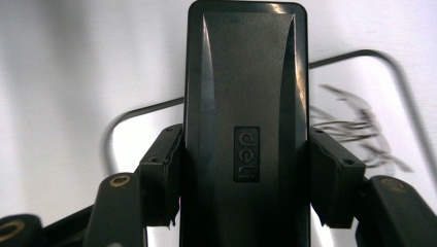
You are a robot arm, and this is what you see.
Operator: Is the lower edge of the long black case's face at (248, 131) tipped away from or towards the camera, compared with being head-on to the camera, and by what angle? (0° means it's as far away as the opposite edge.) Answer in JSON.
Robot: {"direction": "towards", "degrees": 2}
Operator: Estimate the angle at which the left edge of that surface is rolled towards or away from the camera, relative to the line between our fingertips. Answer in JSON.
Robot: {"direction": "none", "degrees": 0}
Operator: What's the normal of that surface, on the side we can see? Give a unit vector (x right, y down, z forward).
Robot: (0.00, -0.07, -1.00)
